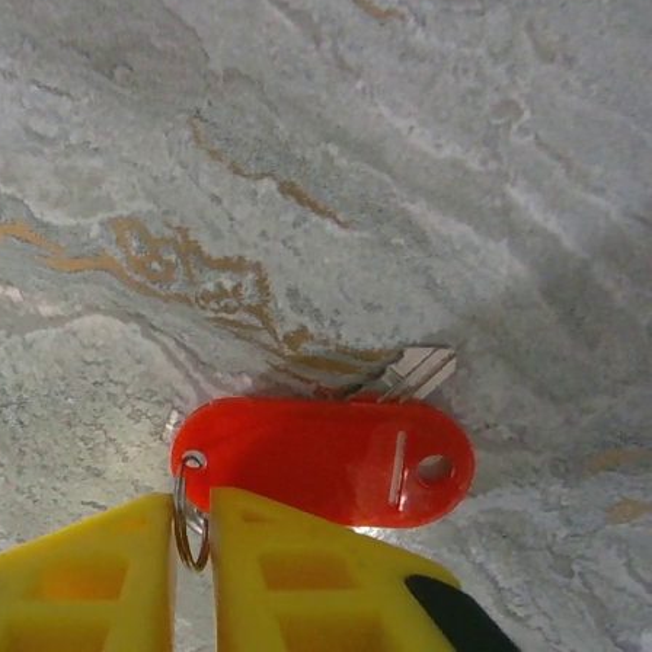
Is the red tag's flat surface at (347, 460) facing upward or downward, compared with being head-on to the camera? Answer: Down.
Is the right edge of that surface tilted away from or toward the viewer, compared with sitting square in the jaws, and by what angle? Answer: Toward by 4 deg.
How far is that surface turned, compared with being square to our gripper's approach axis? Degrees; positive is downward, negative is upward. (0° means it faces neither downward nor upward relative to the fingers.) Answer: -14
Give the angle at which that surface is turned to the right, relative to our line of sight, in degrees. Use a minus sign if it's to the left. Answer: 11
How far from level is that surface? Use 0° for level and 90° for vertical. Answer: 4 deg.
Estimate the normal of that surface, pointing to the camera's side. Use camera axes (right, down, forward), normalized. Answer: [0.15, 0.23, -0.96]
